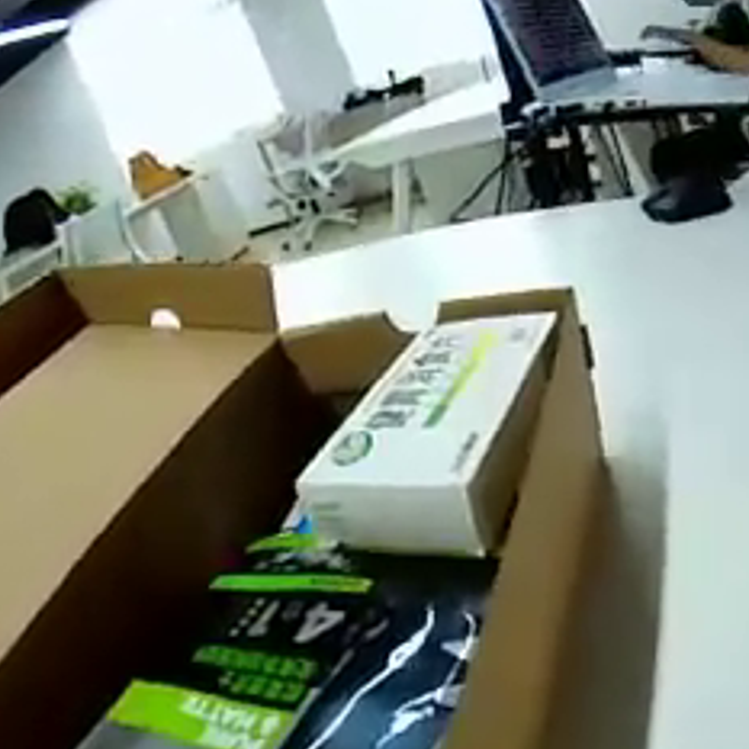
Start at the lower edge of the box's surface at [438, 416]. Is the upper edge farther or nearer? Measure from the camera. farther
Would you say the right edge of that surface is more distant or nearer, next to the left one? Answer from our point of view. nearer
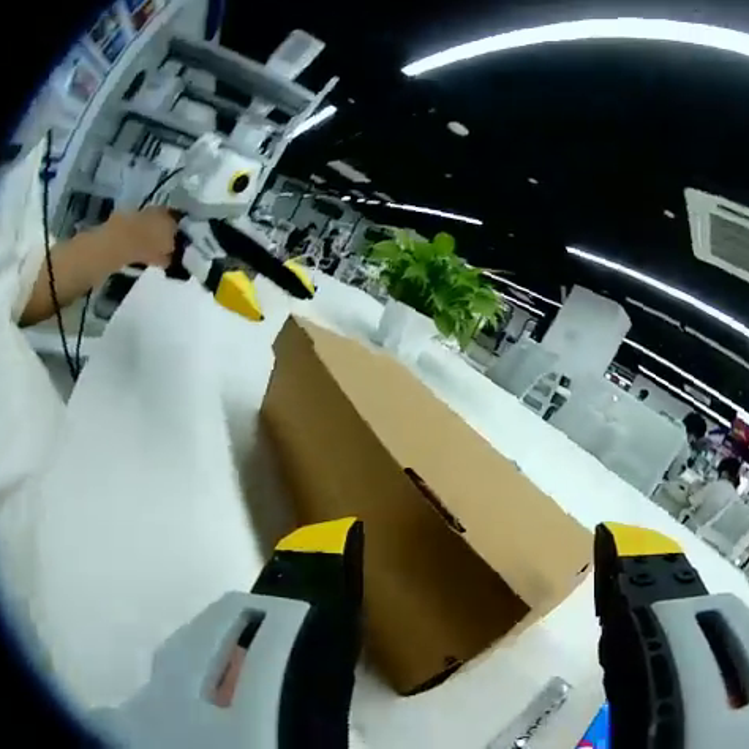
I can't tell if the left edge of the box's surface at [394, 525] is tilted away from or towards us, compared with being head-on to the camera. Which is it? away
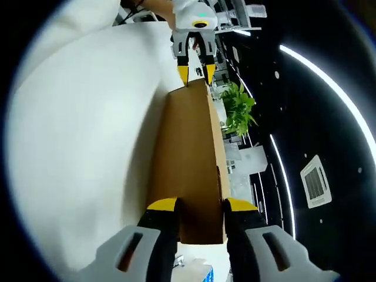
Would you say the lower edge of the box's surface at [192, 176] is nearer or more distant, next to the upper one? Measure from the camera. nearer
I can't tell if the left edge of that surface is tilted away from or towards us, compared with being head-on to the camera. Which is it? away
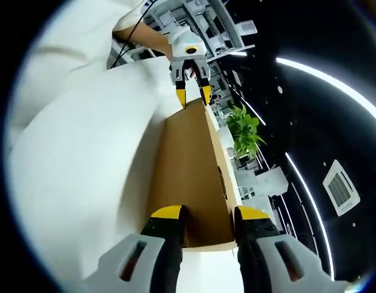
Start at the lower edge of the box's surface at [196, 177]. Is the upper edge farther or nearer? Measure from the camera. farther
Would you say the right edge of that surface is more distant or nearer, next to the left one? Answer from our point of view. nearer
